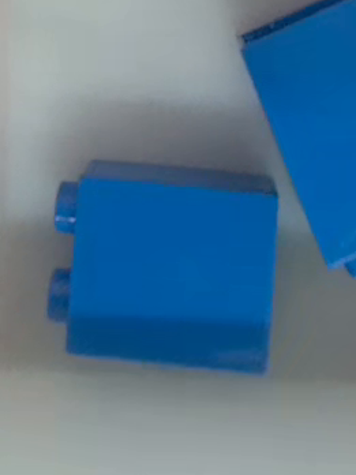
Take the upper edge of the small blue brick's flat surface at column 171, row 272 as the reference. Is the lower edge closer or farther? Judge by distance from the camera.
Farther.
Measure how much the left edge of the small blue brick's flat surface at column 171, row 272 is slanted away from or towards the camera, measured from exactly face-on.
2° away.
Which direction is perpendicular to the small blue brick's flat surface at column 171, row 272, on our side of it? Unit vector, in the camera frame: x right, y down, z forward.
(-0.03, 0.24, -0.97)
